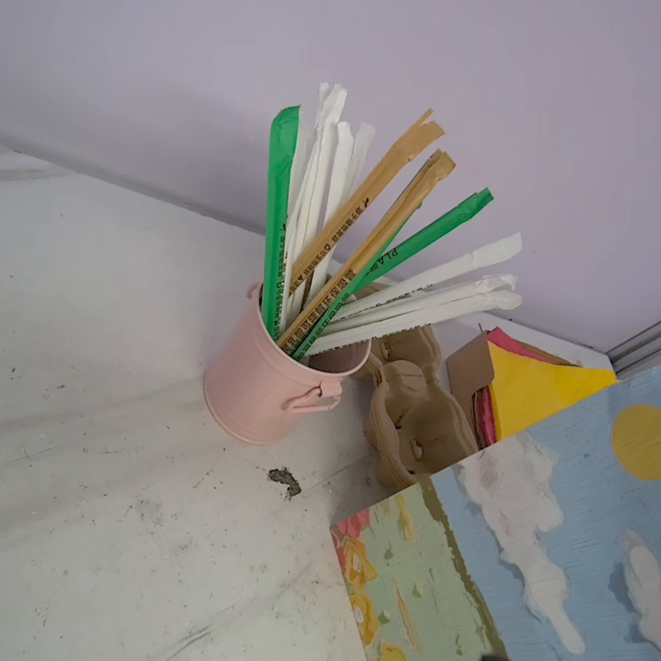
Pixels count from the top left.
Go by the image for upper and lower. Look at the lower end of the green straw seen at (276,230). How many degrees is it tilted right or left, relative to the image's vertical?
left by 4 degrees
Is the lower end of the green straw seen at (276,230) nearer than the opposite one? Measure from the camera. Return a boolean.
false
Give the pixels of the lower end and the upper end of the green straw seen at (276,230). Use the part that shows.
(269,337) and (284,105)
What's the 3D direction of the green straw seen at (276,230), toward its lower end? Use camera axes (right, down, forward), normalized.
(-0.14, 0.75, 0.64)
